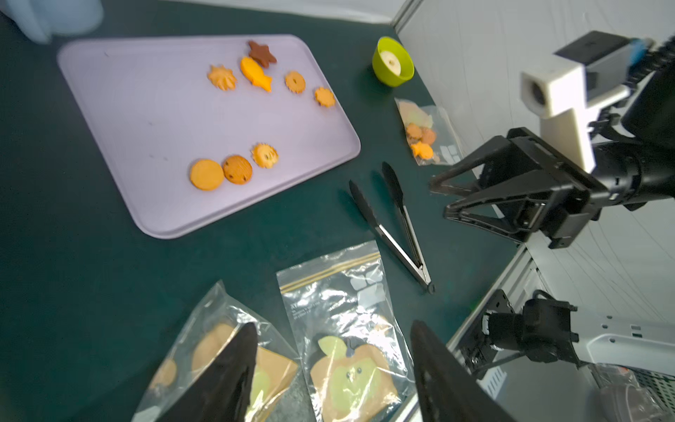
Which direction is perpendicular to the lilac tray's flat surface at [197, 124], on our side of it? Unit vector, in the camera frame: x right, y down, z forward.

x=0.47, y=-0.30, z=-0.83

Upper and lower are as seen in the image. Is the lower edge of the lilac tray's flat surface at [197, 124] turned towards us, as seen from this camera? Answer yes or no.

yes

